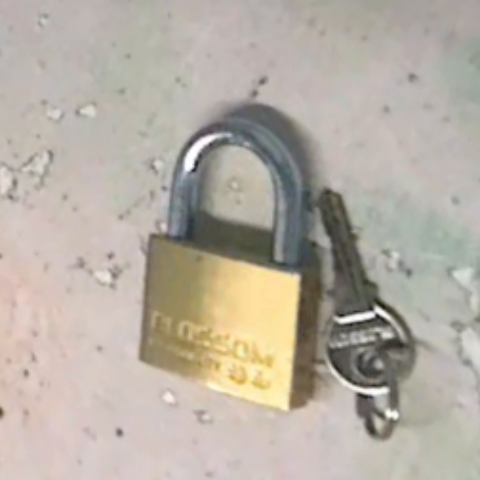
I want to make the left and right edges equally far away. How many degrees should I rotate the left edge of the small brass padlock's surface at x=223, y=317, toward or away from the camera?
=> Turn it toward the camera by 31 deg.
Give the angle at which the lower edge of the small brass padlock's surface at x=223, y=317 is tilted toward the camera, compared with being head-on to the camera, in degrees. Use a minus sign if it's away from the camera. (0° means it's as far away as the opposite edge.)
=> -4
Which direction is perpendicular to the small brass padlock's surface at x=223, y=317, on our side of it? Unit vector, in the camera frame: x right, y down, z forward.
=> [-0.50, 0.03, -0.87]
